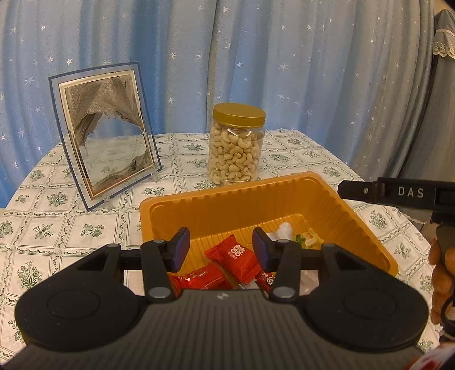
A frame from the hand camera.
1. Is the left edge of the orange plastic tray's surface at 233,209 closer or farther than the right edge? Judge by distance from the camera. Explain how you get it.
Normal (right, down, forward): x=0.37, y=0.39, z=-0.84
Result: Closer.
